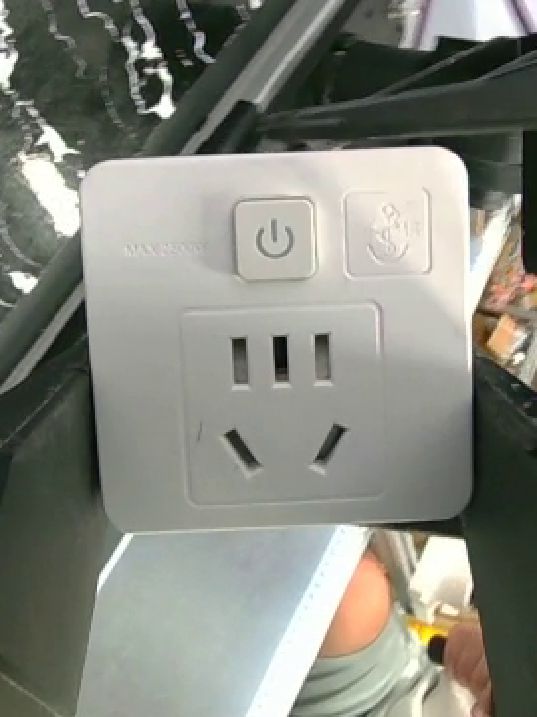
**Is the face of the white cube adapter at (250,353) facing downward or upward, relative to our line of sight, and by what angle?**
down by 14°

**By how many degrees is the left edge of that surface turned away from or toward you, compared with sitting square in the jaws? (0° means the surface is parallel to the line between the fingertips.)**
toward by 2°

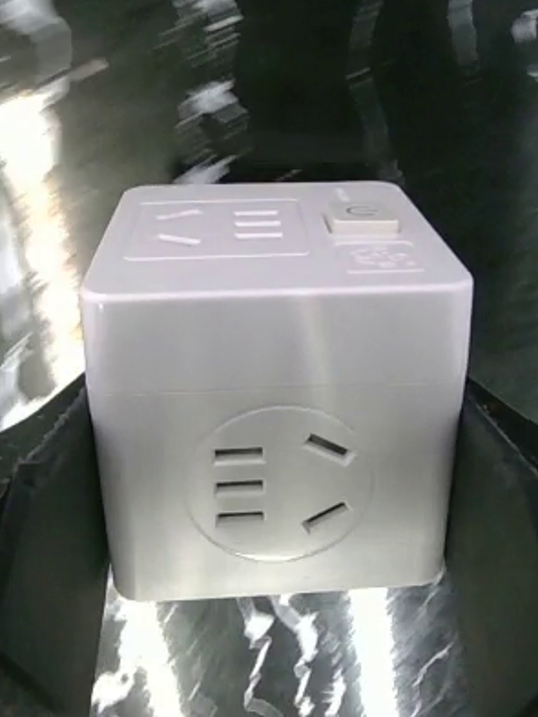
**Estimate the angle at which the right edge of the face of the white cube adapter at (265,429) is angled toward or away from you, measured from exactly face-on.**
away by 2°

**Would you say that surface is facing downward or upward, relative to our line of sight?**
down

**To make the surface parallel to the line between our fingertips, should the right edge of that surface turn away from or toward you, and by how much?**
turn it toward me by 4°

